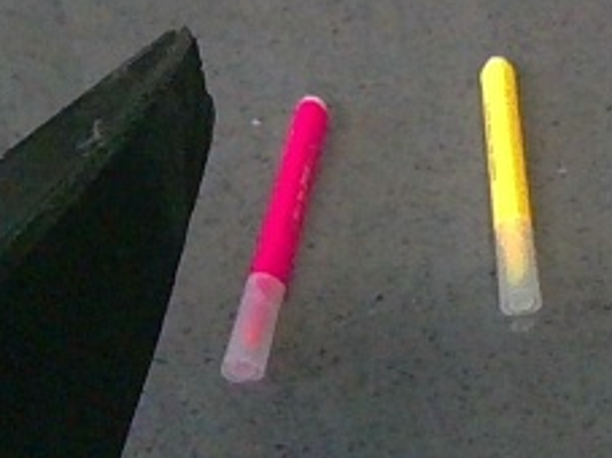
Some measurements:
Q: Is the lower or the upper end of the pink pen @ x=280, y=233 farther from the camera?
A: Upper
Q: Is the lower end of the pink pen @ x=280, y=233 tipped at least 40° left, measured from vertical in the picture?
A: No
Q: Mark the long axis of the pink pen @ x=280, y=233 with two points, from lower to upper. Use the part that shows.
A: x=239, y=382 and x=317, y=97
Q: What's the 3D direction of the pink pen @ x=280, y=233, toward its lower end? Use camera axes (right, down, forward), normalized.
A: x=-0.18, y=0.79, z=-0.58
